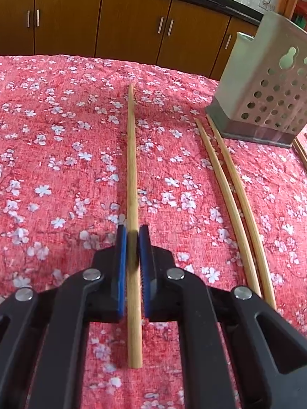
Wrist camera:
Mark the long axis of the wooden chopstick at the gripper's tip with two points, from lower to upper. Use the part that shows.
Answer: (134, 368) and (130, 83)
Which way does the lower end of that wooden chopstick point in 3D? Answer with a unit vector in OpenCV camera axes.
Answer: x=0.07, y=0.85, z=-0.52
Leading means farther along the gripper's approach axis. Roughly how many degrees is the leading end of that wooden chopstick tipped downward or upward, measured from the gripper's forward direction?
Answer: 36° upward
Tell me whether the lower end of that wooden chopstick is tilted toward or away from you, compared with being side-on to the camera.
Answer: toward me
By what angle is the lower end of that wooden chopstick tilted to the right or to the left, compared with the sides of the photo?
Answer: 1° to the right
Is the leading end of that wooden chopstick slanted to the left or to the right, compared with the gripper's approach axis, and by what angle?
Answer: 1° to the left
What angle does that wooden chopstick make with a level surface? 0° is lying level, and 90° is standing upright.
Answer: 0°
